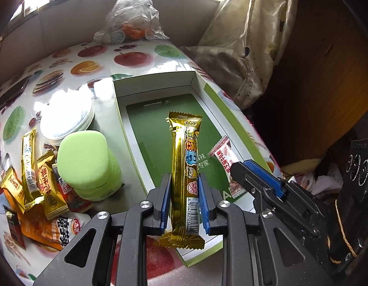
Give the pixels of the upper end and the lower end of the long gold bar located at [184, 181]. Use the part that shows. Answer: [183, 111] and [185, 250]
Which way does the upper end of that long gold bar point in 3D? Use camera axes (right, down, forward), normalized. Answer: (-0.01, -0.91, 0.42)
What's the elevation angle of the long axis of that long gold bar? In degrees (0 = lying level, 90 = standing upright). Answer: 6°
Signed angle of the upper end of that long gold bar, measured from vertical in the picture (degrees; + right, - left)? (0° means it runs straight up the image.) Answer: -1
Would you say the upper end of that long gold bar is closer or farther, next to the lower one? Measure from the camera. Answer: Farther
